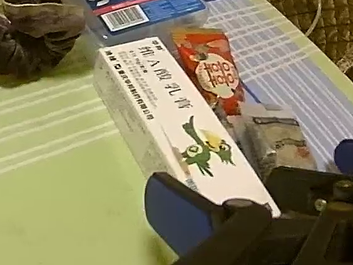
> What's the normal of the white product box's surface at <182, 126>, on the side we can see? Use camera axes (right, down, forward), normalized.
x=0.27, y=-0.61, z=-0.74
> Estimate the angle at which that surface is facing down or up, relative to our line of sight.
Up by 40°
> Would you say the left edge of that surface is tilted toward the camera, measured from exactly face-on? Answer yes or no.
Yes
